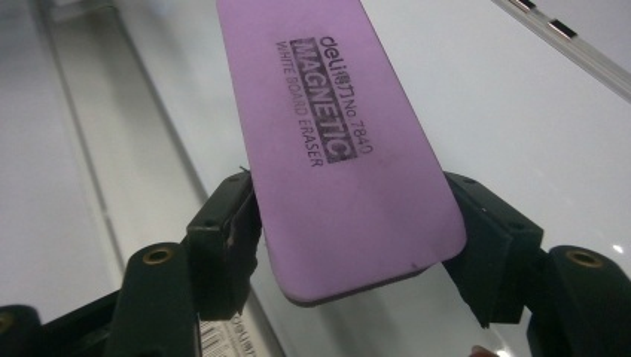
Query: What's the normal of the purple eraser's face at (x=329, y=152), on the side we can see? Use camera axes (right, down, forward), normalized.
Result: [0.03, -0.31, -0.95]
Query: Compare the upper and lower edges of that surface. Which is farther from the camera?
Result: the upper edge
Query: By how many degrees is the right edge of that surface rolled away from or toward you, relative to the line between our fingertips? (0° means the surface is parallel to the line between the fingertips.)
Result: away from me by 1 deg
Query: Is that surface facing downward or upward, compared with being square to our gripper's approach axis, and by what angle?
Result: upward by 36 deg
